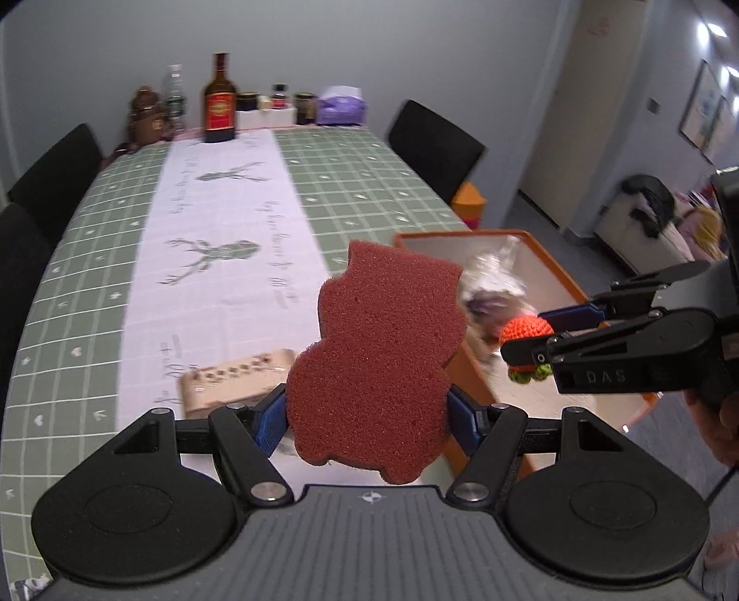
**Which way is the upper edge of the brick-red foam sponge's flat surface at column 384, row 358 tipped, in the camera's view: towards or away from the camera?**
Away from the camera

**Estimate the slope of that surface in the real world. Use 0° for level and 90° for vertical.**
13°

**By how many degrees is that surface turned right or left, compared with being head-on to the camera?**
Right by 6°

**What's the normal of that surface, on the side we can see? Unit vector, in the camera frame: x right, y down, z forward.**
[0.06, -0.54, -0.84]

